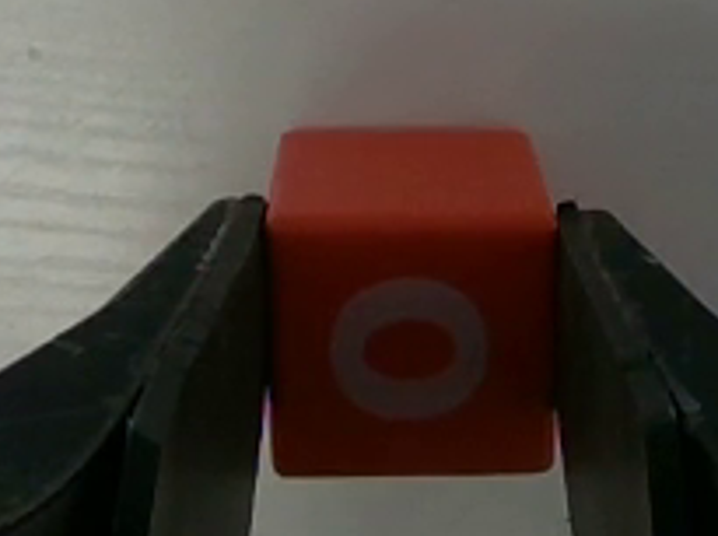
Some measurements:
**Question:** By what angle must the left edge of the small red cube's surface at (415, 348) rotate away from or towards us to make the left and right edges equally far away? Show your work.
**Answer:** Normal (right, down, forward): [0.01, 0.39, -0.92]
Result: Turn it away from us by 3 degrees

